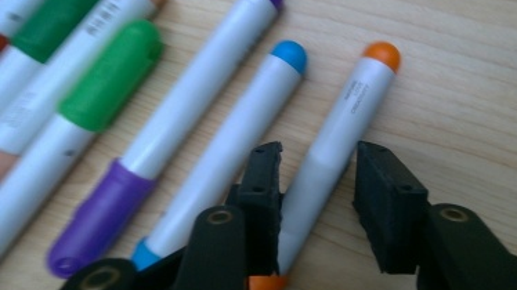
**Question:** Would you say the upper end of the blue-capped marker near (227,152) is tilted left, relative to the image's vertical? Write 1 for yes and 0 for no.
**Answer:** 0

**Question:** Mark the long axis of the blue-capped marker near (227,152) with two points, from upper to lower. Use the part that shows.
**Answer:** (301,46) and (144,270)

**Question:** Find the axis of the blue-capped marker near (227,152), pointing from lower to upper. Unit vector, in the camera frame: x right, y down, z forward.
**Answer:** (0.57, -0.82, 0.00)

